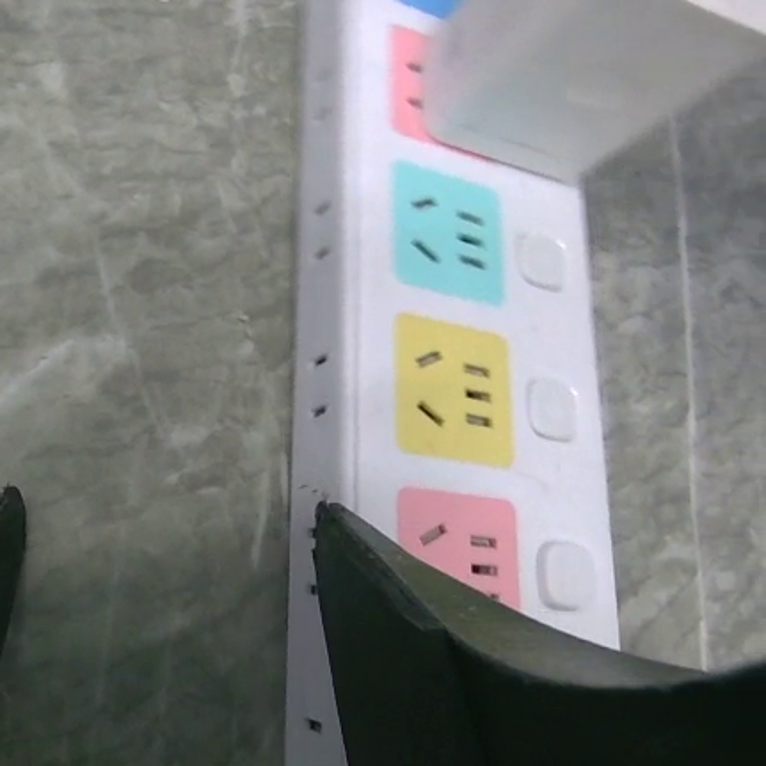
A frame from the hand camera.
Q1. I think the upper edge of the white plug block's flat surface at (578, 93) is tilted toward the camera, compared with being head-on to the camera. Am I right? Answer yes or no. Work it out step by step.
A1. Normal (right, down, forward): [-0.01, 0.90, -0.44]
Result: Yes.

